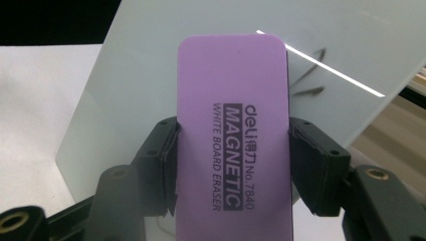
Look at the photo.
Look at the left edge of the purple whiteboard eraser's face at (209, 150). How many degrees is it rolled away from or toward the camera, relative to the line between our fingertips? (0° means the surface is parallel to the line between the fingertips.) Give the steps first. Normal (right, down, forward): x=-0.08, y=-0.17, z=-0.98
Line between the fingertips: x=1.00, y=0.01, z=0.01
Result: 5 degrees away
